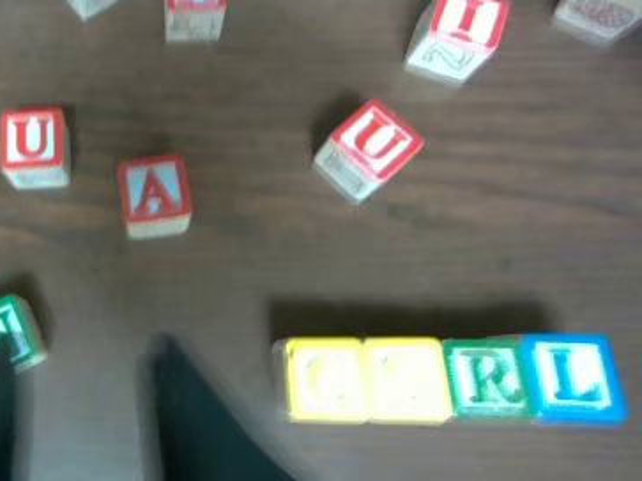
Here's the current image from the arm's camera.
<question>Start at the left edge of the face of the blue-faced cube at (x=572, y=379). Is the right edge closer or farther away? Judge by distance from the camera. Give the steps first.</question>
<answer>Normal (right, down, forward): x=0.27, y=-0.20, z=-0.94
Result: farther away</answer>
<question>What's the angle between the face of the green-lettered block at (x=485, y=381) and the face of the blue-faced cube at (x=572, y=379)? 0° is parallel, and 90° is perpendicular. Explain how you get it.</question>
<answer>Normal (right, down, forward): x=0.26, y=-0.23, z=-0.94
Other normal: x=0.27, y=-0.20, z=-0.94
Result: 1°</answer>
